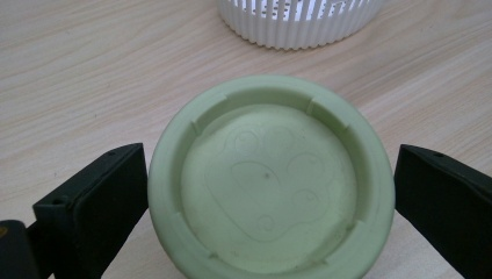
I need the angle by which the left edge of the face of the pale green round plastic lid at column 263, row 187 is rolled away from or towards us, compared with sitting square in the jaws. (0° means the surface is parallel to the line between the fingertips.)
2 deg away from us.
